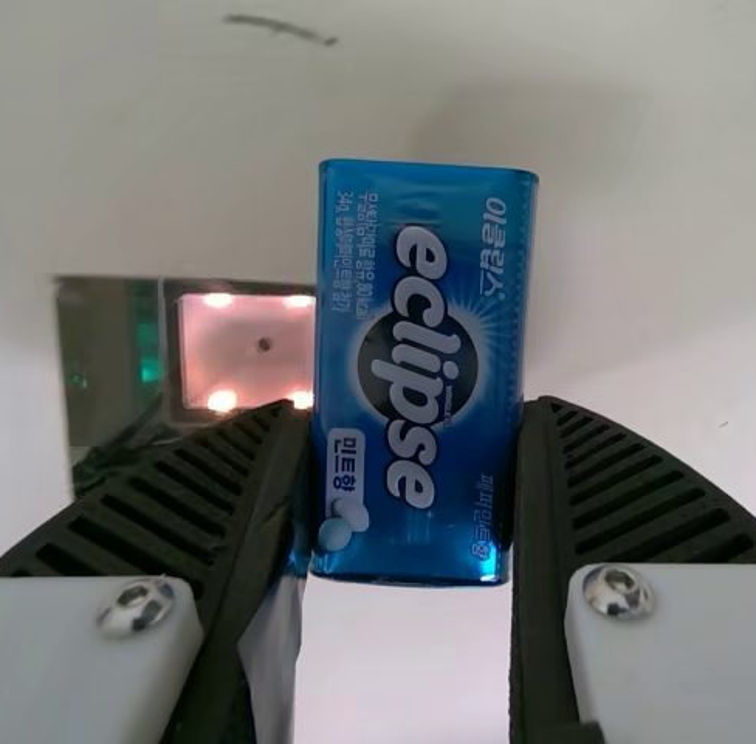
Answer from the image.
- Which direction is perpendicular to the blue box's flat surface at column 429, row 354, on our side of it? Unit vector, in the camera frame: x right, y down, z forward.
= [-0.11, 0.12, -0.99]
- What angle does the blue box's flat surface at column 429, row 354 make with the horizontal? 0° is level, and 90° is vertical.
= 9°.
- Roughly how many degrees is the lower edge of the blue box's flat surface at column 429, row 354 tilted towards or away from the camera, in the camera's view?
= 5° away from the camera.
